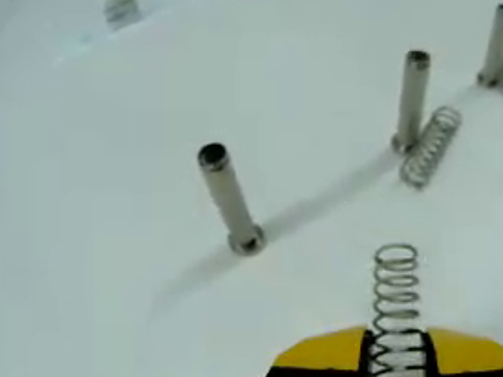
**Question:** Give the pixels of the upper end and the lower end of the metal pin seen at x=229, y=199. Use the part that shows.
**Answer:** x=207, y=144 and x=253, y=254

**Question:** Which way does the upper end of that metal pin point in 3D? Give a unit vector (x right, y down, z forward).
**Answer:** (-0.20, -0.62, -0.76)

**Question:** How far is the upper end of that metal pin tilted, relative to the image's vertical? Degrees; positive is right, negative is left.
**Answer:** -22

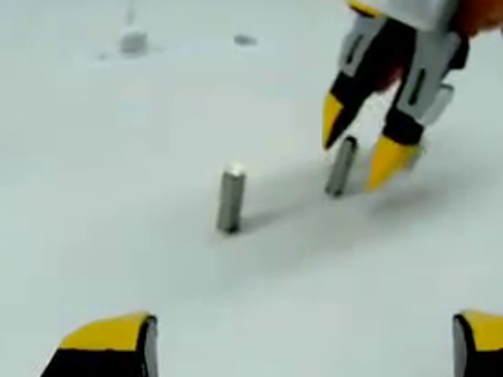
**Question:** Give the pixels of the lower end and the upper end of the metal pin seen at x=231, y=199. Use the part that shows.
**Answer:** x=227, y=233 and x=235, y=165

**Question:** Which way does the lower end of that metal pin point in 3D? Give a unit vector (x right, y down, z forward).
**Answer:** (-0.12, 0.73, 0.67)

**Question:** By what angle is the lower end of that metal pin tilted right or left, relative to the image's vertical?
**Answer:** 6 degrees left.

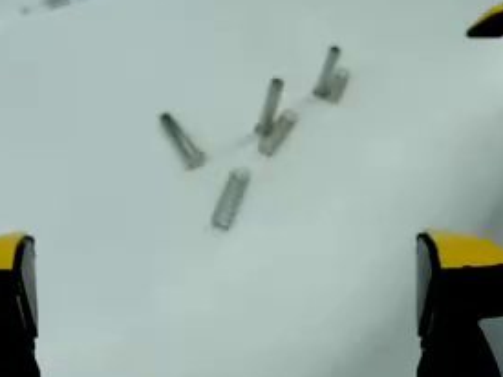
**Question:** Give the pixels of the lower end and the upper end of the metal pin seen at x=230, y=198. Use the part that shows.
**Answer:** x=219, y=228 and x=242, y=168

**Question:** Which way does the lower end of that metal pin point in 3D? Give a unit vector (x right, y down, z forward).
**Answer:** (-0.26, 0.78, -0.56)

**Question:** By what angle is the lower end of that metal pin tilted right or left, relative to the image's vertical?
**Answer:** 21 degrees left.

